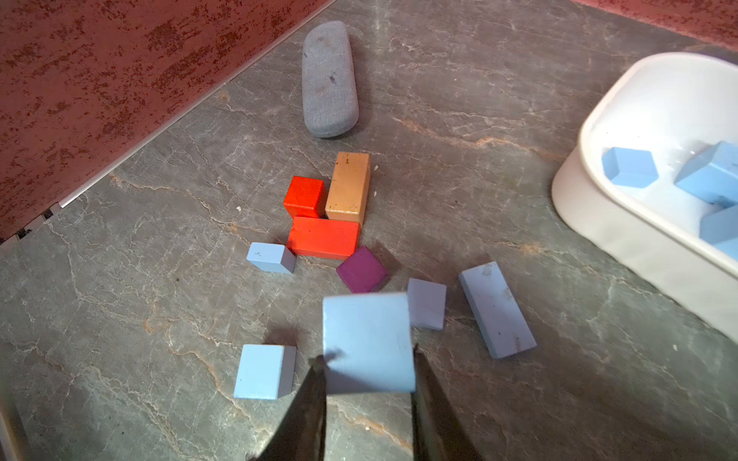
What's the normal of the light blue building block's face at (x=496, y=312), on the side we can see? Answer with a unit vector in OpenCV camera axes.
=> [-0.08, -0.41, -0.91]
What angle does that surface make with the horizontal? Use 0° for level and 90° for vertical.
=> 1 deg
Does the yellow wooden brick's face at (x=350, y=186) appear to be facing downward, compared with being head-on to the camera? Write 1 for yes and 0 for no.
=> 0
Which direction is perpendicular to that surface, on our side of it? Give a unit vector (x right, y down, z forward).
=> [-0.05, -0.41, -0.91]
